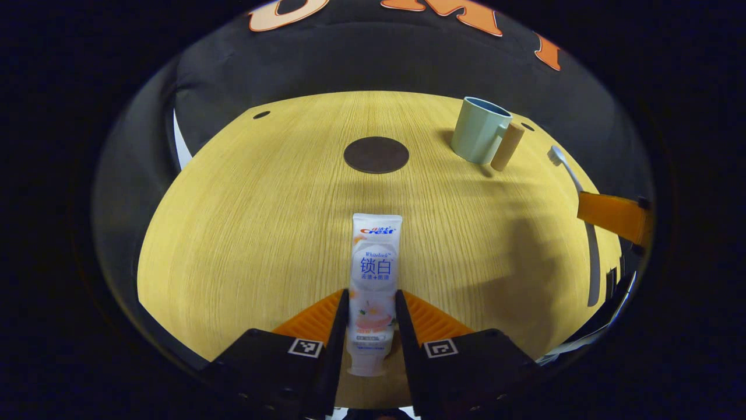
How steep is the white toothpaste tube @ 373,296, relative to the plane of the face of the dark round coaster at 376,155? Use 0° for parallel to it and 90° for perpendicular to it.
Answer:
16°
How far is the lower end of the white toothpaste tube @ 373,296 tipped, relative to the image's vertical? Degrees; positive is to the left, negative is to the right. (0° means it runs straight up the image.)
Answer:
6
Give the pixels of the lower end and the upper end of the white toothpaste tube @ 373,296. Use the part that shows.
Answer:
364,376 and 380,214
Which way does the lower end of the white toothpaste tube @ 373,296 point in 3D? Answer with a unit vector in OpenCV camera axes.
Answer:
[-0.08, 0.95, -0.29]
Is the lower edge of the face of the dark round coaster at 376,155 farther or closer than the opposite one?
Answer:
closer
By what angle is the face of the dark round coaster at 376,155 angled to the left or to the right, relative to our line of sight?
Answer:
to the right by 1°
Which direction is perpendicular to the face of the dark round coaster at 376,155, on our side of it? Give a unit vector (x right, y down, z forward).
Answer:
[0.00, -0.54, -0.84]
